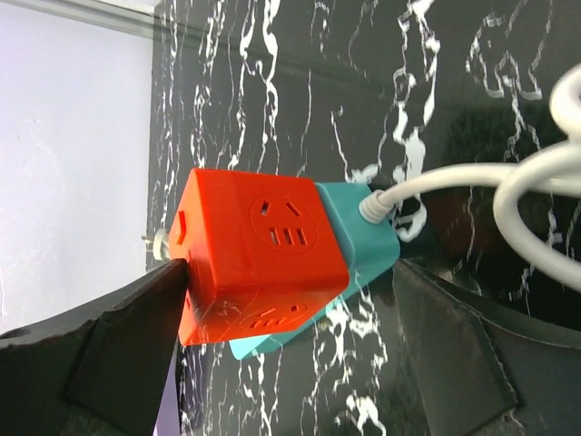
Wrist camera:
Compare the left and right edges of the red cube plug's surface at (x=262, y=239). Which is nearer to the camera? left
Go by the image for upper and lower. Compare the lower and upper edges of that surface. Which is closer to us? lower
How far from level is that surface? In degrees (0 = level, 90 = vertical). 83 deg
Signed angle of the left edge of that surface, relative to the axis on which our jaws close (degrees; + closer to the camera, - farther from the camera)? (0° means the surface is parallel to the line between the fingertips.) 22
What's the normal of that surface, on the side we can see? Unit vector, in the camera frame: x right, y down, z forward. x=0.36, y=-0.54, z=-0.76
